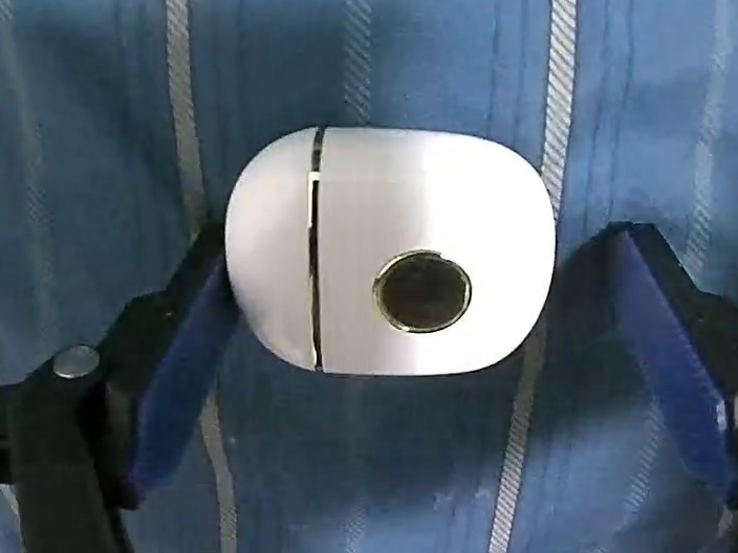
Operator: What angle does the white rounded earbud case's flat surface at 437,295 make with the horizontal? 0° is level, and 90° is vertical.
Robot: 3 degrees
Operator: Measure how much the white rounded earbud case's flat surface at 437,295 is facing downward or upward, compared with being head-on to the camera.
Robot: 30 degrees down
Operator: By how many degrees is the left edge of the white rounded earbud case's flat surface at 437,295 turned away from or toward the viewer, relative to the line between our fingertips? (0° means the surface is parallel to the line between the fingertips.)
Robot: 3 degrees toward
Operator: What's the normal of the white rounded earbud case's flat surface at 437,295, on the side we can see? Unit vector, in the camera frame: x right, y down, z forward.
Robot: [-0.02, 0.47, -0.88]
